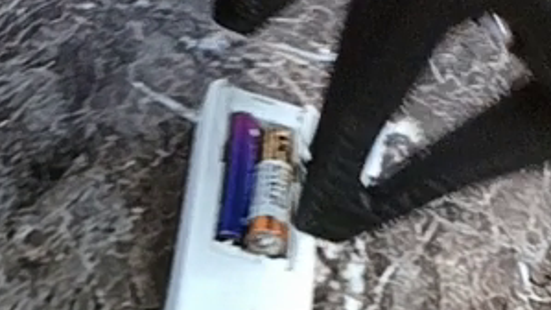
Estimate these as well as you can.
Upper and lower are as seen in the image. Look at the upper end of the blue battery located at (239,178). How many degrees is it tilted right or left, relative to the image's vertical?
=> Right by 8 deg.
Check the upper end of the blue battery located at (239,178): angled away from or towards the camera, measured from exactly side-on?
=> Away from the camera.
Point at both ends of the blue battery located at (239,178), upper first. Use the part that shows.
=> (247,113) and (229,242)
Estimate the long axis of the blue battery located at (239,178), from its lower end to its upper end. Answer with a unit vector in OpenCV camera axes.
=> (0.09, -0.77, 0.63)
